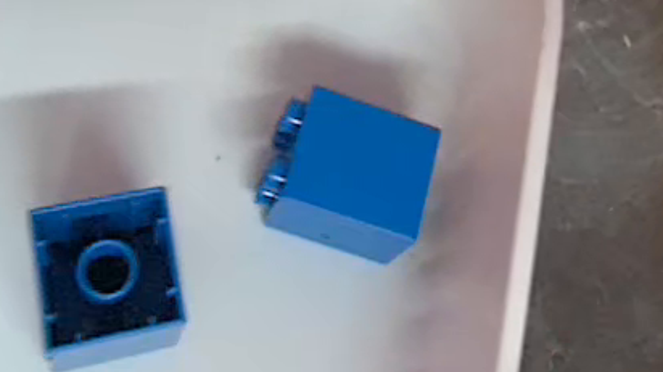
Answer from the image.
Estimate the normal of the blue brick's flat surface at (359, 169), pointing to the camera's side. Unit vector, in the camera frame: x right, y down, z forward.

x=0.19, y=-0.24, z=-0.95

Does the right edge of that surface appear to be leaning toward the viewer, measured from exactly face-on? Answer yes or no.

no

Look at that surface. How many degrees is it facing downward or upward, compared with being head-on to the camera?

15 degrees upward

